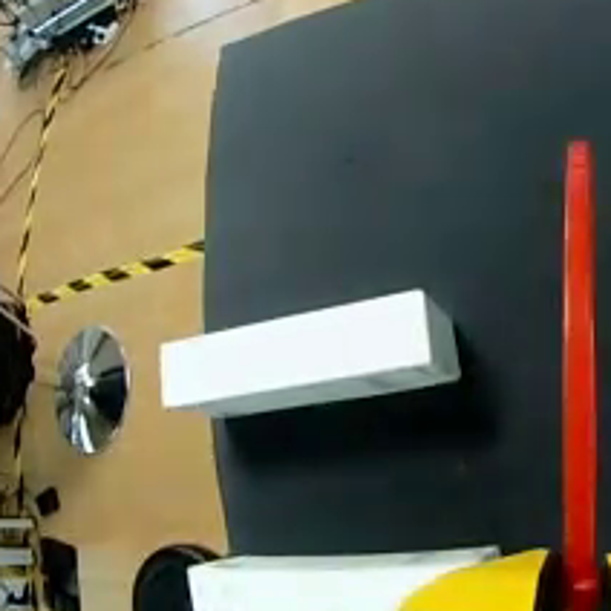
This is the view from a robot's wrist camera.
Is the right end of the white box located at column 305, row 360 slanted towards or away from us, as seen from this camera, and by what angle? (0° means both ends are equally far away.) 27 degrees towards us
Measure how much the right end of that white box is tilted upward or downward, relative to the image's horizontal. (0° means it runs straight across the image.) 10 degrees upward
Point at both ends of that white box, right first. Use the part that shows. column 453, row 334 and column 159, row 386
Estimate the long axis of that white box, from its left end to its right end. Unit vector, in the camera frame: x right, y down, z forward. (0.90, -0.18, -0.41)
